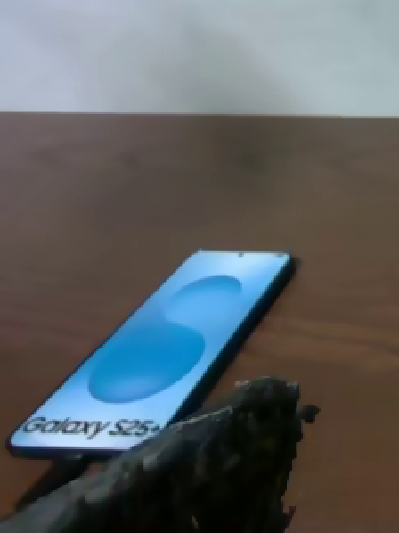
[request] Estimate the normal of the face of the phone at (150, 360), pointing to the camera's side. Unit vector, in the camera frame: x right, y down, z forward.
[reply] (-0.31, -0.80, -0.51)
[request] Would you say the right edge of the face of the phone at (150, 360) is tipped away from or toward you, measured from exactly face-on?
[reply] toward me
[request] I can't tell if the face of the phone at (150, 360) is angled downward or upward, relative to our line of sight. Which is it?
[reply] upward
